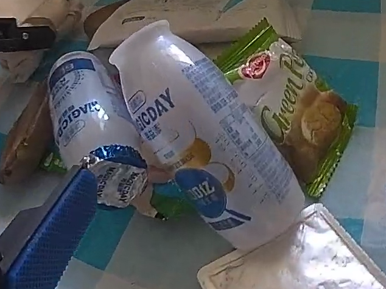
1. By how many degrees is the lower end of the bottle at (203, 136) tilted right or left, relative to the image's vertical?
right by 35 deg
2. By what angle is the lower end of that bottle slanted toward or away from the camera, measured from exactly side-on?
away by 2 deg
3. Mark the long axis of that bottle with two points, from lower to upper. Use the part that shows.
(277, 235) and (134, 32)
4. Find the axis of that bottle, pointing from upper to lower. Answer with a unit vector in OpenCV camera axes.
x=0.57, y=0.82, z=0.03
